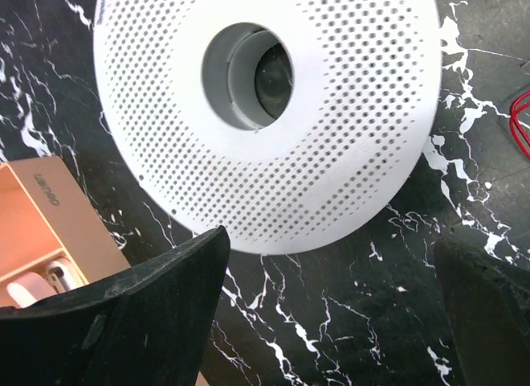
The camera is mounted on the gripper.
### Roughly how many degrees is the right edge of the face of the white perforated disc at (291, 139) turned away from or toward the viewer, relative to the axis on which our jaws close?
15 deg toward the viewer

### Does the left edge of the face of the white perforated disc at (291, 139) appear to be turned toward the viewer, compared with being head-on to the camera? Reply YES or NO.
NO

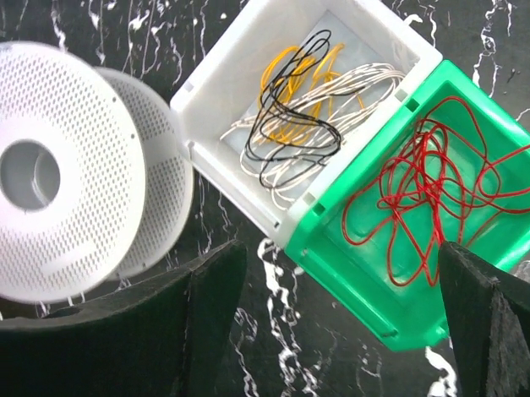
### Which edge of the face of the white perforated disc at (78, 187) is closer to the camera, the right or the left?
The right edge

